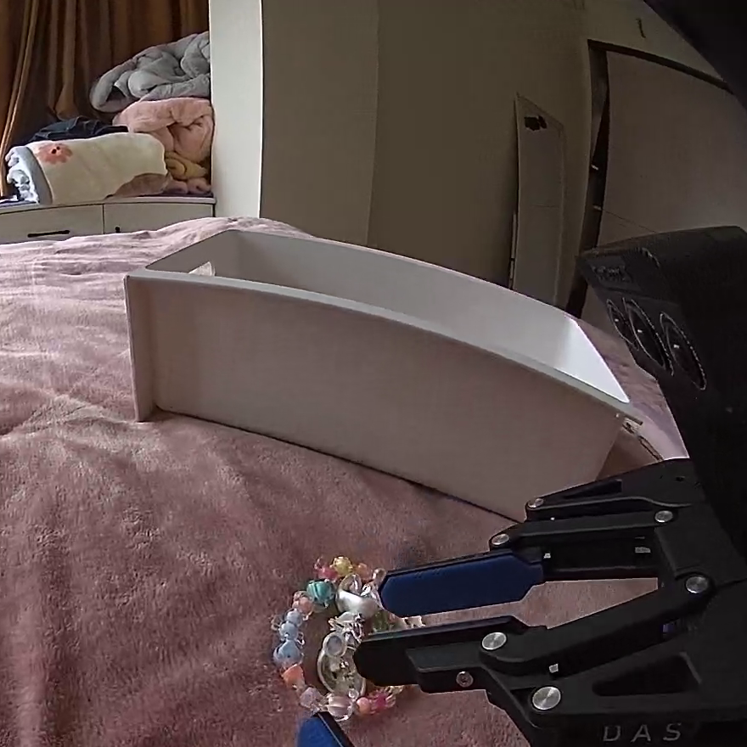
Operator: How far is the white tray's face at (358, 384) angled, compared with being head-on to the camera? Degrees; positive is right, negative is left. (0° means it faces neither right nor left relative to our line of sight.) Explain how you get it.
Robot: Normal (right, down, forward): (-0.16, 0.48, -0.86)
Result: -12
